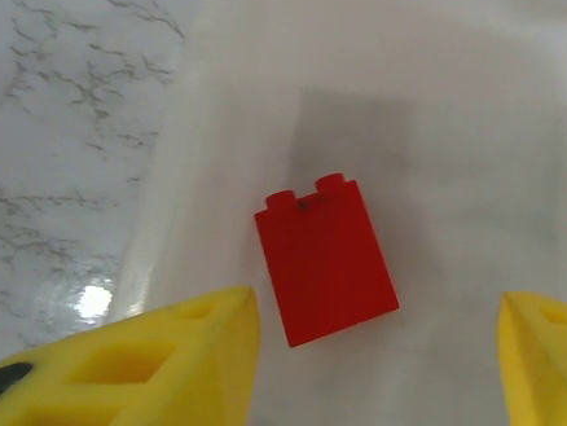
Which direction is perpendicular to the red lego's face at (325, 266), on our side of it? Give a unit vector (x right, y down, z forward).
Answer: [-0.17, -0.20, -0.96]
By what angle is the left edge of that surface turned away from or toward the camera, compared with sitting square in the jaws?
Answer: 1 degree toward the camera
